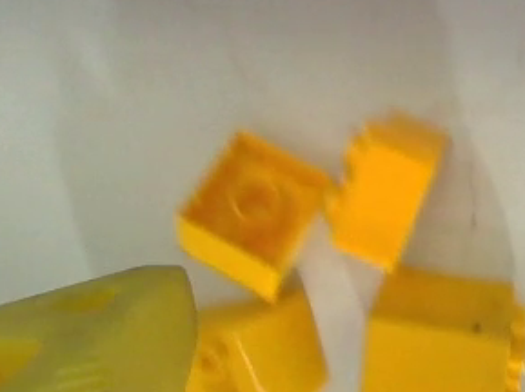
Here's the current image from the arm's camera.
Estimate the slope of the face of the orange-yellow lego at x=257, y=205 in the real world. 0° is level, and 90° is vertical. 47°
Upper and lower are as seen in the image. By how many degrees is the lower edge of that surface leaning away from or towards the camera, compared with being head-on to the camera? towards by 20°
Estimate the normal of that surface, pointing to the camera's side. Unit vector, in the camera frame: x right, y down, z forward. (0.06, -0.35, -0.93)
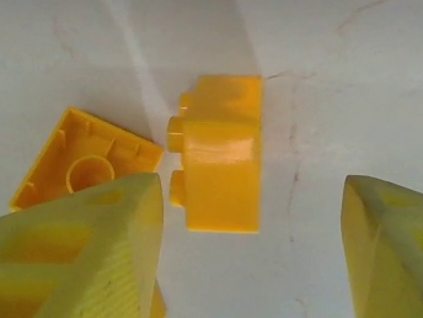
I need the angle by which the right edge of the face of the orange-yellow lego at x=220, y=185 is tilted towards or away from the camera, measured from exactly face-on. towards by 6°
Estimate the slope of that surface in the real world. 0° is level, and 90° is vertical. 1°
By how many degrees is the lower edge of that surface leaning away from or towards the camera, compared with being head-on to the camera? away by 32°
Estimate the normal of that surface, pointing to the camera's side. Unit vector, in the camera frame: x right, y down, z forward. (-0.11, 0.49, -0.87)
